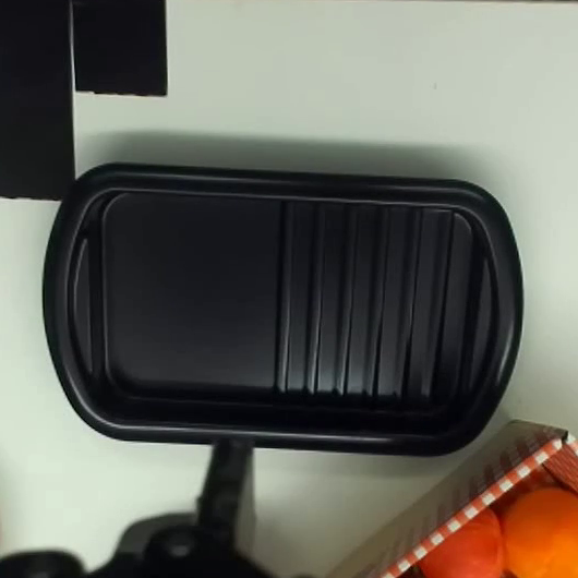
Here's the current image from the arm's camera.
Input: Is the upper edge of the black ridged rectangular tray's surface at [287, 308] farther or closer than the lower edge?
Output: closer
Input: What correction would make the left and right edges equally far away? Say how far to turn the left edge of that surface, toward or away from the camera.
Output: turn it toward the camera by 3°
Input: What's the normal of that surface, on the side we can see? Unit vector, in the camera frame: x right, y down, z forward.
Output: (-0.05, 0.20, -0.98)
